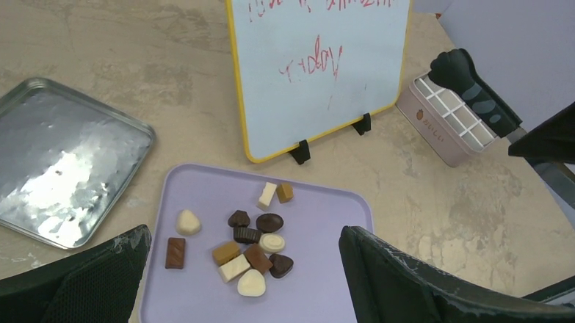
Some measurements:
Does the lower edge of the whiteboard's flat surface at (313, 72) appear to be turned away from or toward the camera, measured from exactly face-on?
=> away
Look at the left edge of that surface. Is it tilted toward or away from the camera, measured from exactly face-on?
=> toward
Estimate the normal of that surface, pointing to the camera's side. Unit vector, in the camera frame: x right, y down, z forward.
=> x=0.64, y=0.35, z=-0.69
